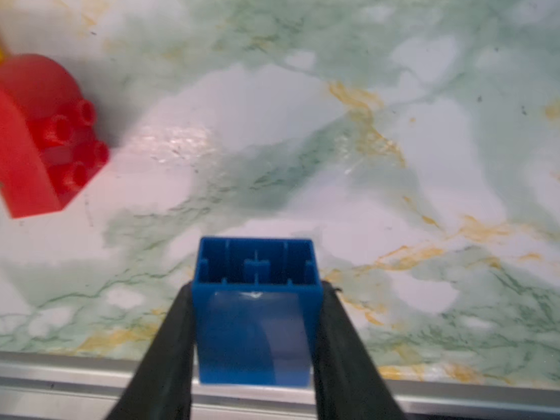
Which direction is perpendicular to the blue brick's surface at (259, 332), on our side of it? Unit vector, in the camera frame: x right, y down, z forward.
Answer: (0.01, 0.59, -0.81)
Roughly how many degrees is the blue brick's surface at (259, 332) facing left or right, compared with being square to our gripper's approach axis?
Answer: Left by 5°.
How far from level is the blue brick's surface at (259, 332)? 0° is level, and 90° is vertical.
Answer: 2°.
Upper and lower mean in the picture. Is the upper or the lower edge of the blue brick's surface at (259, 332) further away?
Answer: Lower.
